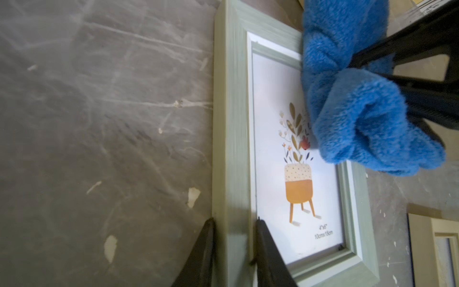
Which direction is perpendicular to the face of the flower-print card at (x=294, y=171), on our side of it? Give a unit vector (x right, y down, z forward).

x=0.43, y=-0.11, z=-0.90

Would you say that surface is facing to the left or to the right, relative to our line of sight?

right

